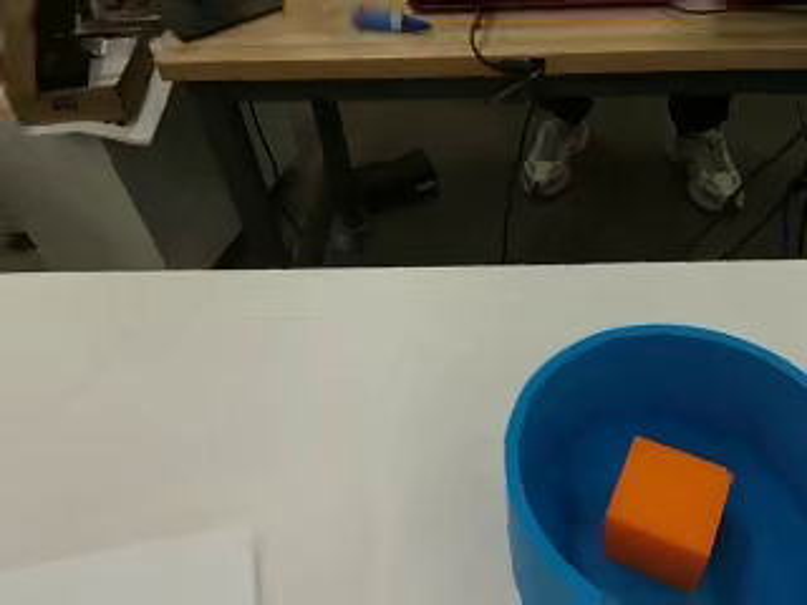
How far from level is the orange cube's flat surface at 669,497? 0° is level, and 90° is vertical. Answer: 2 degrees
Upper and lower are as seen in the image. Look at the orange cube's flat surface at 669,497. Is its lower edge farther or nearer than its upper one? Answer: nearer
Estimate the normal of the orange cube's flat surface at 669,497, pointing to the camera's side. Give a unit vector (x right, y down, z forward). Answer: [-0.12, -0.61, -0.78]
